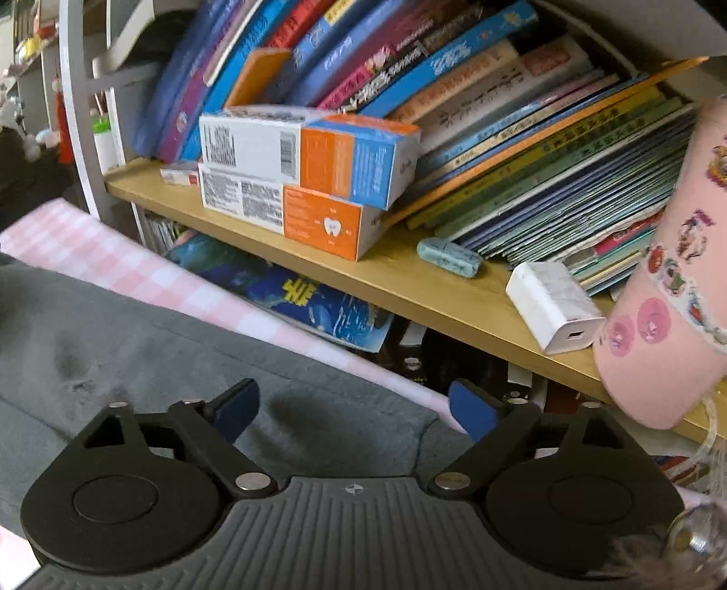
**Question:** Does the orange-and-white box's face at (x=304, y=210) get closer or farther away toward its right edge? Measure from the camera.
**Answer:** Closer

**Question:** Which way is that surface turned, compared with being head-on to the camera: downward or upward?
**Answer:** Down

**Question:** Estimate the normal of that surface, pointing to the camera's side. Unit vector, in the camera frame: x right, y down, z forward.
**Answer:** [-0.45, 0.53, -0.72]

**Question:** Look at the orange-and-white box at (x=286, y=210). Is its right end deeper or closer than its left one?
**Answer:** Closer

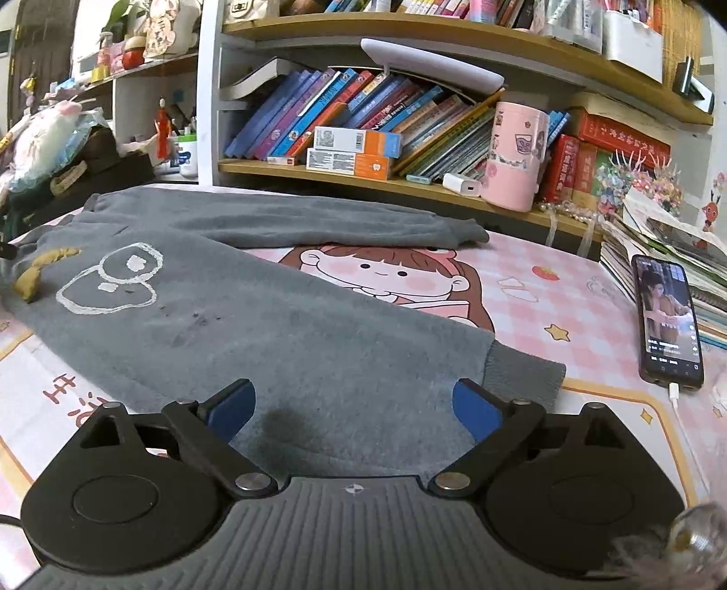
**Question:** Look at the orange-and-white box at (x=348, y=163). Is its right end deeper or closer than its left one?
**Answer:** Closer

